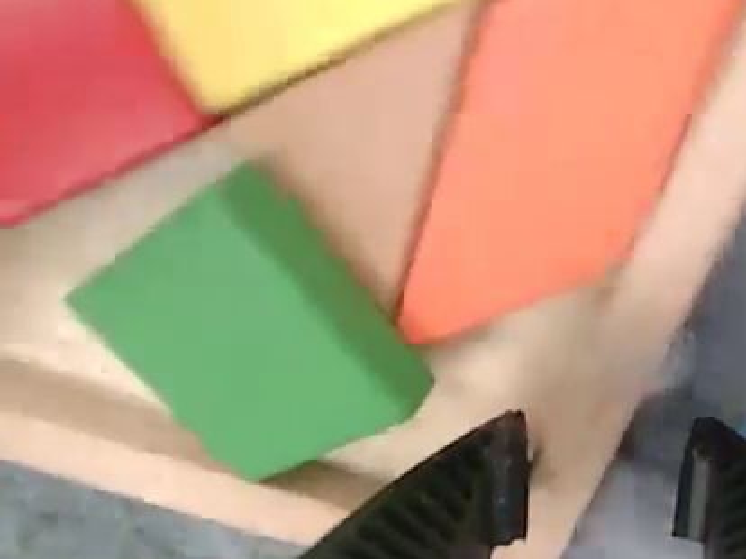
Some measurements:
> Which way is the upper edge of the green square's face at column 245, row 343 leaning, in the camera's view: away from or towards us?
towards us
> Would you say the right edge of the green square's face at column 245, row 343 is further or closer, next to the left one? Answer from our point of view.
closer
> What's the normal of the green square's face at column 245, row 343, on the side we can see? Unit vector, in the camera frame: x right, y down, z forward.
[-0.31, 0.43, -0.85]
